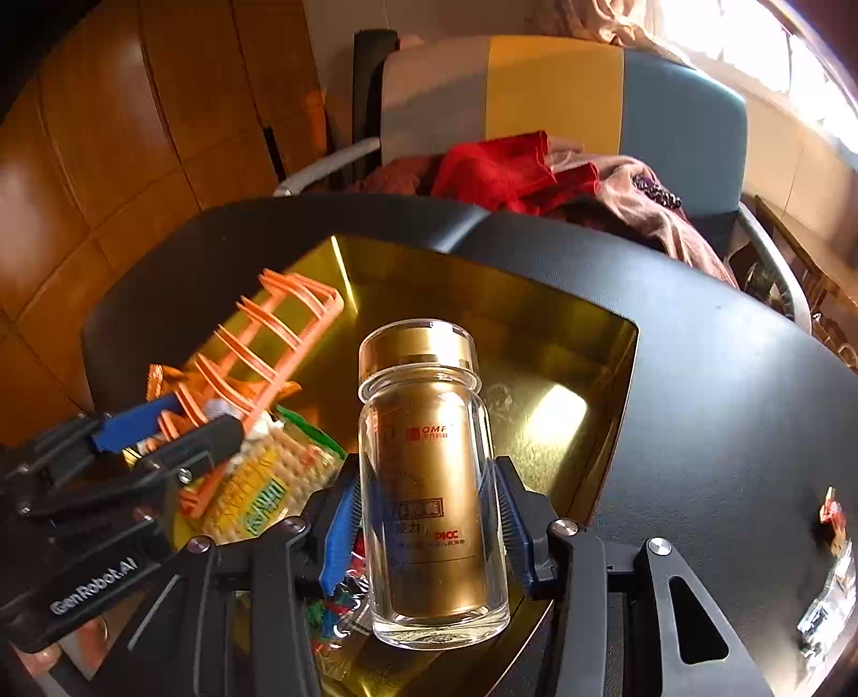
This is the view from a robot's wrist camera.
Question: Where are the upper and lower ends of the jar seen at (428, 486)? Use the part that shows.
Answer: (415, 319) and (442, 649)

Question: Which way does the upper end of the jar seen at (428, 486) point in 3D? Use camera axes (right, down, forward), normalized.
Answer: x=-0.08, y=-0.89, z=0.45

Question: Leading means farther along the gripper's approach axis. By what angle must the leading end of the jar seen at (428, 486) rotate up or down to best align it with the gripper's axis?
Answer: turn it 53 degrees down

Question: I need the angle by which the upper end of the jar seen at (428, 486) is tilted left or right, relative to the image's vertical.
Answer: 5 degrees left

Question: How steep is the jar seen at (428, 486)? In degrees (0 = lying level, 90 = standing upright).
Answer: 16 degrees

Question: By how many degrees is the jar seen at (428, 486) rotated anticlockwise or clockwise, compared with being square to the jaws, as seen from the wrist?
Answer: 6 degrees anticlockwise

